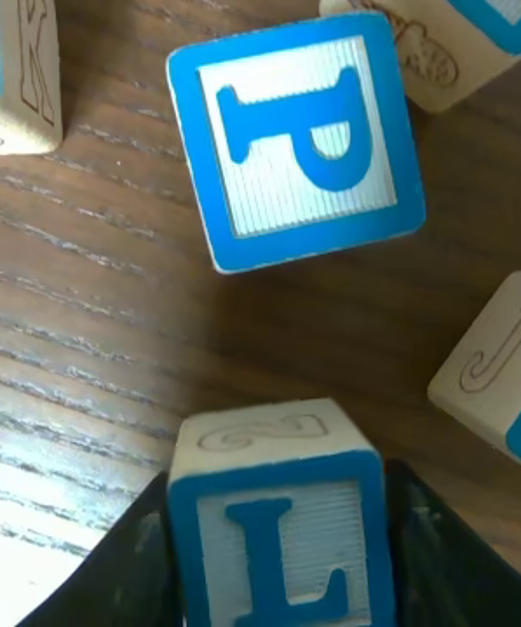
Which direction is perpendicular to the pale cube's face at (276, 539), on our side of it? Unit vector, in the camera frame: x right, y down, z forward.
(0.06, 0.01, -1.00)
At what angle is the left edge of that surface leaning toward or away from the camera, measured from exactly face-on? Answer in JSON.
{"direction": "toward", "degrees": 6}
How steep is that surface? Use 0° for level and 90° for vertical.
4 deg
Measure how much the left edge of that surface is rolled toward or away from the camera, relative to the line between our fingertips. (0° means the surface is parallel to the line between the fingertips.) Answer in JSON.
{"direction": "toward", "degrees": 5}
